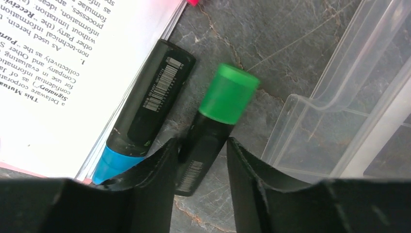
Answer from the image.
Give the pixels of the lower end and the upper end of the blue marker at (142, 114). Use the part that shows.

(105, 187) and (177, 46)

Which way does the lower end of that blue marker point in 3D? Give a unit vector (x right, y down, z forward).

[-0.50, 0.81, 0.30]

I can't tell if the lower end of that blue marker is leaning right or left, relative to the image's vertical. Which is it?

left

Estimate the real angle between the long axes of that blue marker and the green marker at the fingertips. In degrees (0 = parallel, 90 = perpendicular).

8°

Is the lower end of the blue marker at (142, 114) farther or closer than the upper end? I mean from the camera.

farther

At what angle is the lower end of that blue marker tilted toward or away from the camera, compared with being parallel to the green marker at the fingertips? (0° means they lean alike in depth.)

3° toward

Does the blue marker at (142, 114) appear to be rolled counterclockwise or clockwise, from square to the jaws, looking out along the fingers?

clockwise

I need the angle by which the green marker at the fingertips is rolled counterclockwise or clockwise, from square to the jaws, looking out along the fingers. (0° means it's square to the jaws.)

25° clockwise

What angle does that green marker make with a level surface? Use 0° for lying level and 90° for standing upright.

1°

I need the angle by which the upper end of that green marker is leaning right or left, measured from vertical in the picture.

26° right

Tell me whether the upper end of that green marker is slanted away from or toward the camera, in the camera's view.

toward

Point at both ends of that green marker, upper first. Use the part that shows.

(240, 69) and (178, 195)

